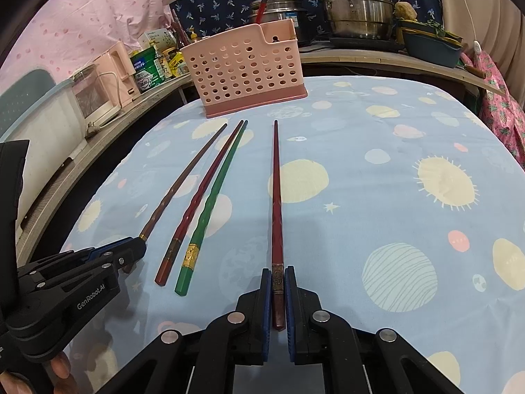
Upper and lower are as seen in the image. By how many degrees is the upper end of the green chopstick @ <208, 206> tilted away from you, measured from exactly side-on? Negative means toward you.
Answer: 46
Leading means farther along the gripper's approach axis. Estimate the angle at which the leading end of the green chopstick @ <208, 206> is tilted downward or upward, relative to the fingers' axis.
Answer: Up by 38°.
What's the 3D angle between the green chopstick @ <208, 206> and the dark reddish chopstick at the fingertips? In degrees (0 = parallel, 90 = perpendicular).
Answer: 6°.
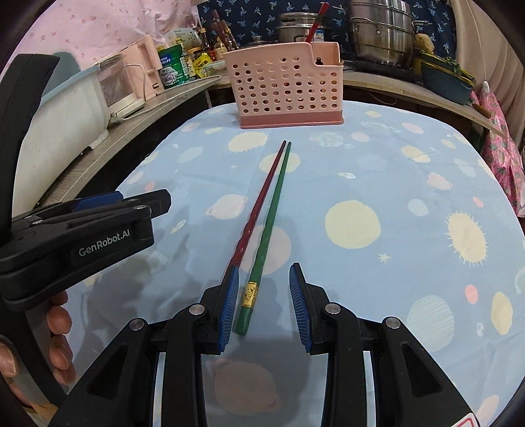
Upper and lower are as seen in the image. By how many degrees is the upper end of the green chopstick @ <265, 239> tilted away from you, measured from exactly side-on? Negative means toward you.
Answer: 43
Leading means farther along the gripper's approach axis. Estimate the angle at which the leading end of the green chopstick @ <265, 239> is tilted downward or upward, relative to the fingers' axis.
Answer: Up by 36°.
